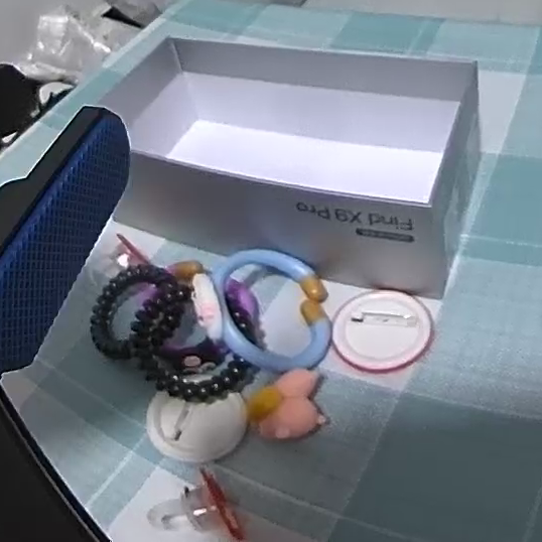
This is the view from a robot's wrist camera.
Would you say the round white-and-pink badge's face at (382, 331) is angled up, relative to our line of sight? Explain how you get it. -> Normal (right, down, forward): x=-0.25, y=-0.58, z=-0.78
Result: Yes.
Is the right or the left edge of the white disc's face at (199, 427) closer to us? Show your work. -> Normal (right, down, forward): x=-0.22, y=-0.60, z=-0.77
Result: The right edge.
